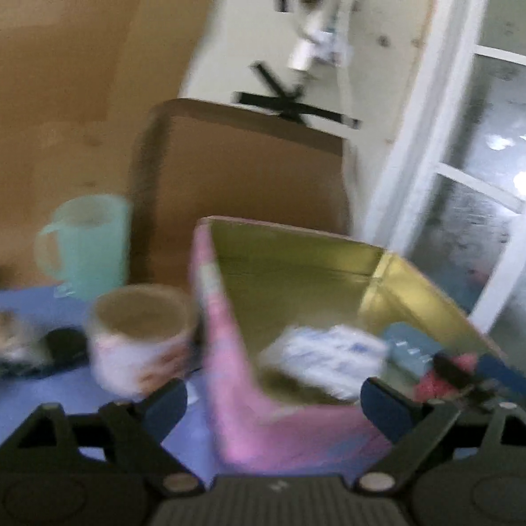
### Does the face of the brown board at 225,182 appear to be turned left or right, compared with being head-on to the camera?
right

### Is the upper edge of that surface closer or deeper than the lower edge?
closer

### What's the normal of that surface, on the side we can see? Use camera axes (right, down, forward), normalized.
x=0.47, y=0.36, z=-0.80

